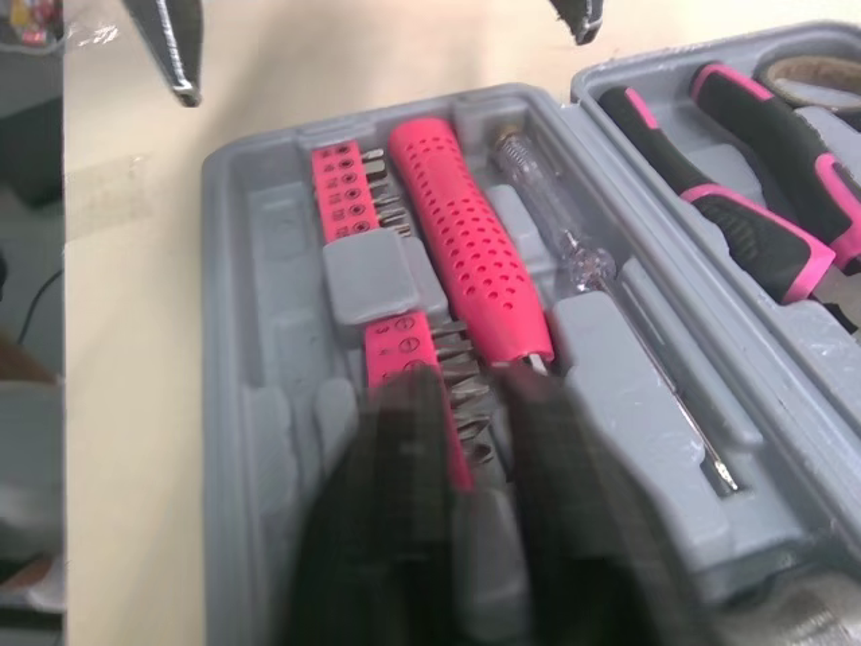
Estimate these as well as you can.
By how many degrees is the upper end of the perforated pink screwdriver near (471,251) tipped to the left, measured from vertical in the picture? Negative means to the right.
25
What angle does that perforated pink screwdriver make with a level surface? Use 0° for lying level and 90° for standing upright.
1 deg
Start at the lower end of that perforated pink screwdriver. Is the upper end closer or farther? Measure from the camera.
Farther
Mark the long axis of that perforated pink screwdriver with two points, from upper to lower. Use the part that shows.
(410,120) and (529,377)
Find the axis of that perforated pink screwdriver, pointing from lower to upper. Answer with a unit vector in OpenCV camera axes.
x=-0.27, y=-0.76, z=0.59
